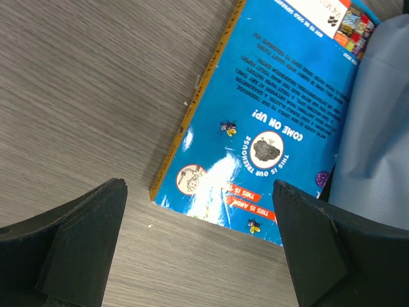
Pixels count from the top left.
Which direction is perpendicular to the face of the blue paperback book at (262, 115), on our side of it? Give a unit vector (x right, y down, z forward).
x=0.29, y=0.25, z=-0.92
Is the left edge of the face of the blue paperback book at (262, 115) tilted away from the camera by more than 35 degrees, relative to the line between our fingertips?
No.
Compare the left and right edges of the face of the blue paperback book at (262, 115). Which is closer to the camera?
Left.
